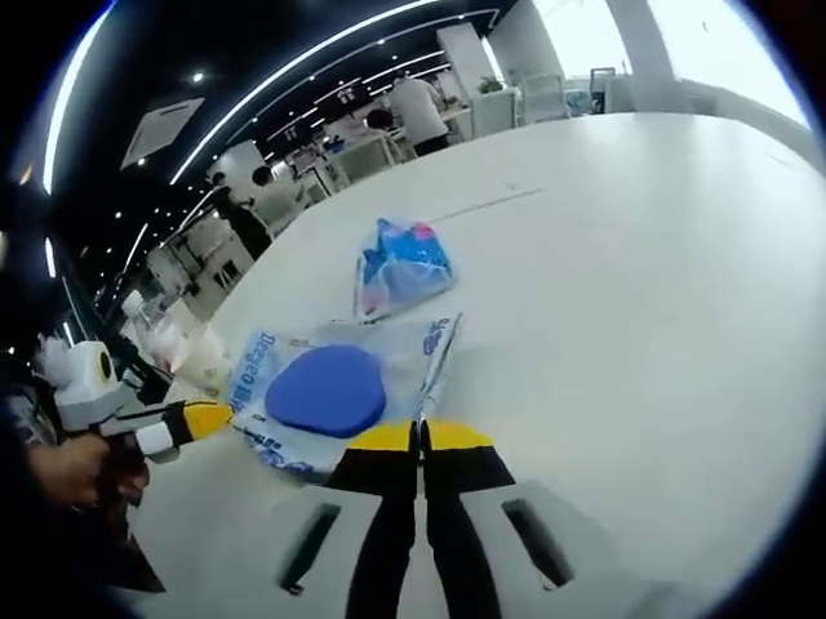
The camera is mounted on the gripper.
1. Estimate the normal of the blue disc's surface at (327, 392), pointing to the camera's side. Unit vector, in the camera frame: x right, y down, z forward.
x=-0.39, y=-0.64, z=-0.66
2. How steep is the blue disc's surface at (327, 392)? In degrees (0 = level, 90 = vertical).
5 deg
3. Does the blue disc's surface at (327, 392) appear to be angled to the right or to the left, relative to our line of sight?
to the left
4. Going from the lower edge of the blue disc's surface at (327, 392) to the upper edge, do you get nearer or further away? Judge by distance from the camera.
further away
